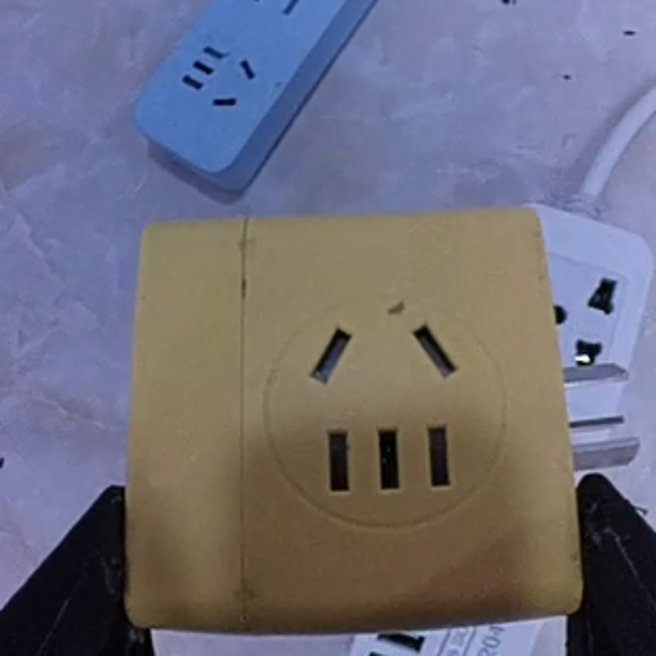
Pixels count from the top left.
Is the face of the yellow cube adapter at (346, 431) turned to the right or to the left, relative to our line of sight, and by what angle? 1° to the left
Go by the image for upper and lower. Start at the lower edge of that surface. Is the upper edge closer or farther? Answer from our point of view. farther
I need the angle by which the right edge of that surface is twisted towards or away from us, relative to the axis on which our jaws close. 0°
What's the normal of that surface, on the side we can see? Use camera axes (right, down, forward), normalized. [-0.03, -0.28, -0.96]
